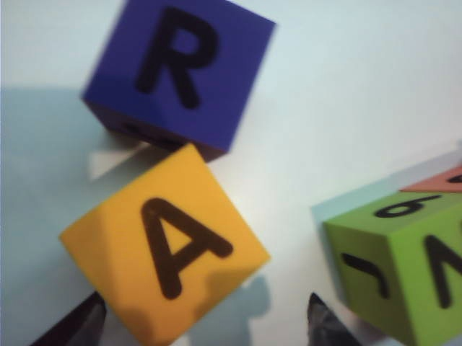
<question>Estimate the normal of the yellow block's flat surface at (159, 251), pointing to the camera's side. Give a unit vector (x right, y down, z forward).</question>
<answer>(0.22, -0.06, -0.97)</answer>
